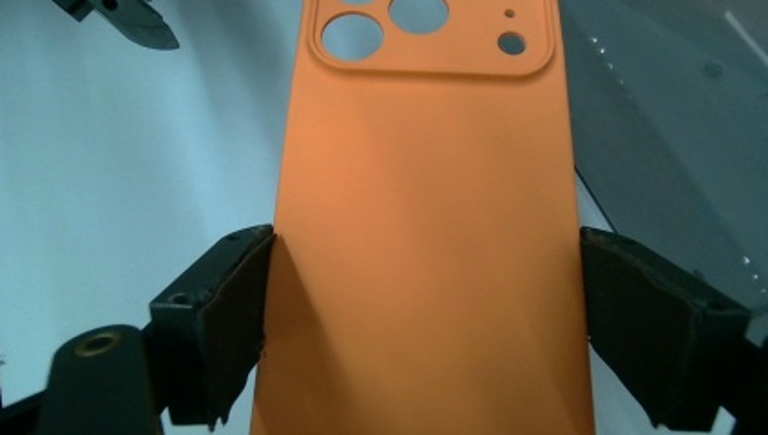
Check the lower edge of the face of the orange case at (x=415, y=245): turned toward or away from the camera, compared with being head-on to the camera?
toward
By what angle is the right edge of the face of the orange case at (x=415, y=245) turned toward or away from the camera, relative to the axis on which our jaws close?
2 deg toward
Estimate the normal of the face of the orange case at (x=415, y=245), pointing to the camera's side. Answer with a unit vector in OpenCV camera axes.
x=-0.03, y=-0.23, z=-0.97
